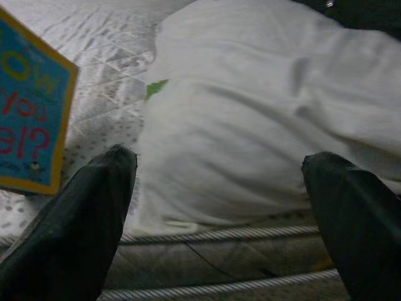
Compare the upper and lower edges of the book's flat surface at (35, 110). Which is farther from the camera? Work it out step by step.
Normal (right, down, forward): [0.95, -0.14, -0.29]
Result: the upper edge
